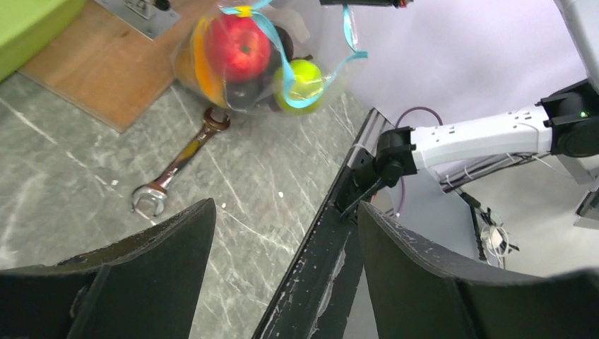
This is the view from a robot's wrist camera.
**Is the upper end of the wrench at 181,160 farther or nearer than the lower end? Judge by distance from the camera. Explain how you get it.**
Ends: upper 224,111; lower 136,213
Axis, lower to upper (right, down, forward): (0.30, -0.67, 0.68)
Result: Farther

